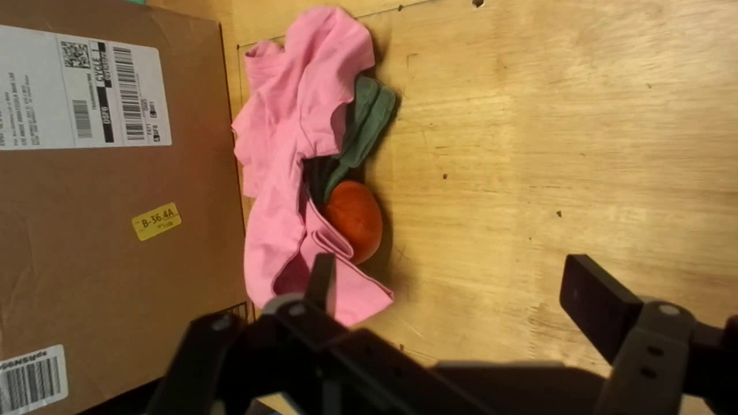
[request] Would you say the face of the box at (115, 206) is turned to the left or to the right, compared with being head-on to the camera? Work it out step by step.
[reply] Normal (right, down, forward): (0.79, 0.01, -0.61)
Result: Right.
